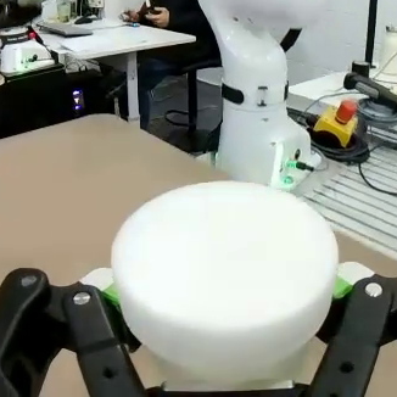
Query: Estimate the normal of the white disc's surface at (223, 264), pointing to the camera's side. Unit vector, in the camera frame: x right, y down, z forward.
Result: [-0.09, -0.81, -0.58]
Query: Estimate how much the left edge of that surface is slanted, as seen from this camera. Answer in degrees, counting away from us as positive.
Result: 5
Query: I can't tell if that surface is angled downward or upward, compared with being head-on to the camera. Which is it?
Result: upward
